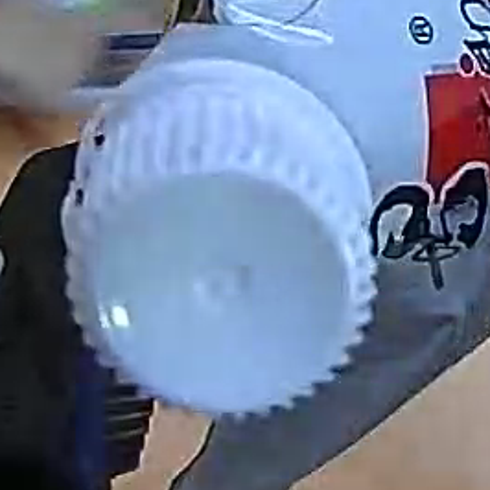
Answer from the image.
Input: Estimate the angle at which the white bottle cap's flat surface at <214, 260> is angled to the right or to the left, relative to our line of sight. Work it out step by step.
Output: Normal (right, down, forward): x=-0.03, y=0.54, z=-0.84
Result: 4° left
